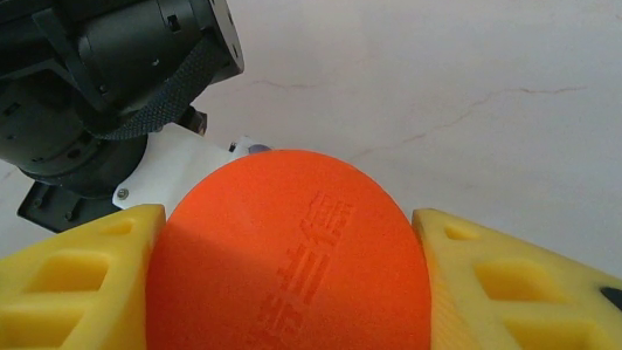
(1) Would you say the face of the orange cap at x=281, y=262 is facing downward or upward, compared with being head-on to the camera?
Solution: Up
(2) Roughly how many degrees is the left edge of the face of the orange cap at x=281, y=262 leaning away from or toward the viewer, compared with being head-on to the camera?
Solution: Toward by 1 degree
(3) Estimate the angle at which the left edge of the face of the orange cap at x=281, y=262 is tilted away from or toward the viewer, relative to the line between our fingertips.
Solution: Toward by 2 degrees
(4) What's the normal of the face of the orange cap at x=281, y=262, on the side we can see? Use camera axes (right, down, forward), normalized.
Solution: [0.08, -0.32, -0.94]
